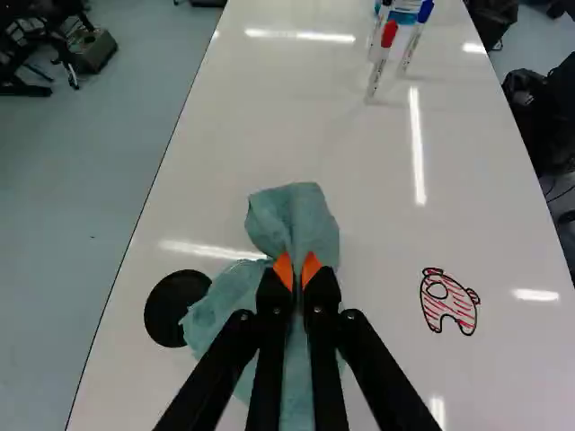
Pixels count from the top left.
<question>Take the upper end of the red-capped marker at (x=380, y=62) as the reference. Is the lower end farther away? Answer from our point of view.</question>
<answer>Yes.</answer>
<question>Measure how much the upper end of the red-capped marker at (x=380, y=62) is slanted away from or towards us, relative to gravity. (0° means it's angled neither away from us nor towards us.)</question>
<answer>2° away.</answer>
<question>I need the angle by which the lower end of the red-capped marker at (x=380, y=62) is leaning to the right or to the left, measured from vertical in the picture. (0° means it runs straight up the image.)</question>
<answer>18° left.</answer>
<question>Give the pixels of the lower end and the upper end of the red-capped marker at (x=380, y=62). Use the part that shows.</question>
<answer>(x=368, y=97) and (x=394, y=20)</answer>
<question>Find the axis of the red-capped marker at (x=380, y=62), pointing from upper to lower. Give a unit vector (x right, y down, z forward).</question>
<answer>x=0.02, y=0.44, z=0.90</answer>
